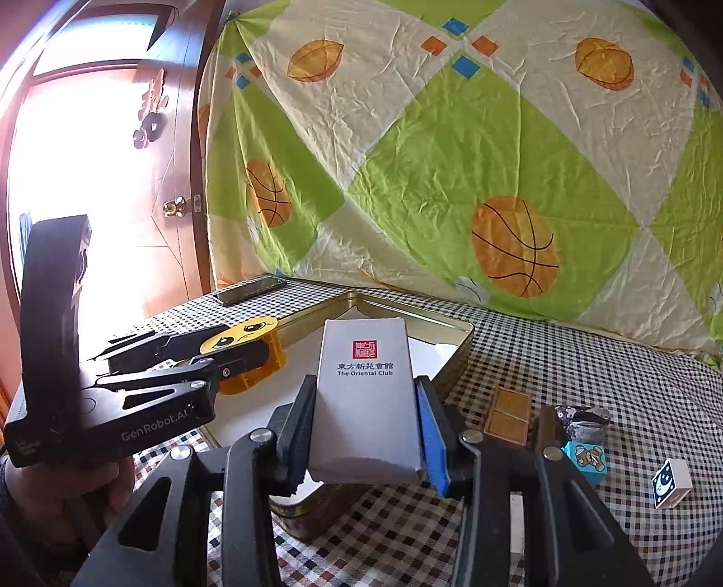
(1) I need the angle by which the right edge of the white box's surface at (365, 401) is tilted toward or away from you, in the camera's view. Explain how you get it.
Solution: Normal (right, down, forward): [-0.04, -0.77, -0.63]
Result: toward by 2°
